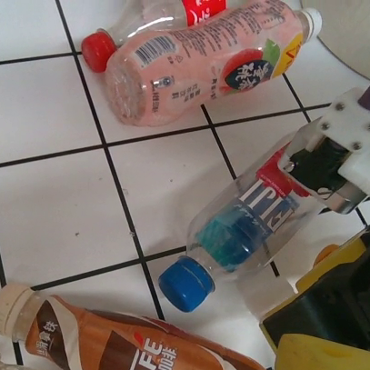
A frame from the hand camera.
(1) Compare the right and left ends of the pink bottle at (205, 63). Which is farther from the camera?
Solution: Right.
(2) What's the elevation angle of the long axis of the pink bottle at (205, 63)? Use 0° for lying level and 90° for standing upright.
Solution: 0 degrees.
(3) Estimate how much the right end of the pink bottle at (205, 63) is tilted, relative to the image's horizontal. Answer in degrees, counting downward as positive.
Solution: -18
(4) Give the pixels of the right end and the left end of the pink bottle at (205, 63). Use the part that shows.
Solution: (321, 24) and (108, 95)
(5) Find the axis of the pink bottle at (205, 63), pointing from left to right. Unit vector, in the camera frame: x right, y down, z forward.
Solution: x=0.81, y=-0.36, z=0.47
